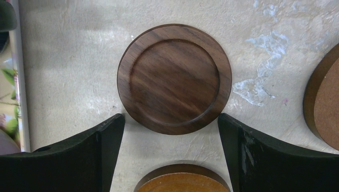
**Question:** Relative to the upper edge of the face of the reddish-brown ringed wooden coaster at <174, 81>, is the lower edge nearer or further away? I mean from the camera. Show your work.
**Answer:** Normal (right, down, forward): x=-0.01, y=0.33, z=-0.94
Result: Further away.

